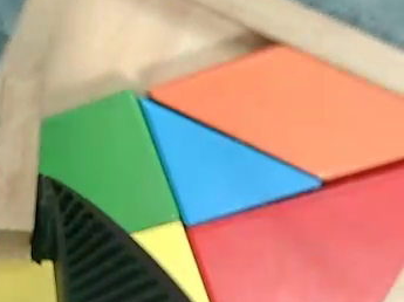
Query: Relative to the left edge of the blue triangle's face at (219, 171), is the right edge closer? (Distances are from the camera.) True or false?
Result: false
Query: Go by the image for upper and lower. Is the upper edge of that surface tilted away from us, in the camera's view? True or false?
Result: false
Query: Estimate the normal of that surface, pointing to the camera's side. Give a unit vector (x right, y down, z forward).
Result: [0.11, 0.17, -0.98]
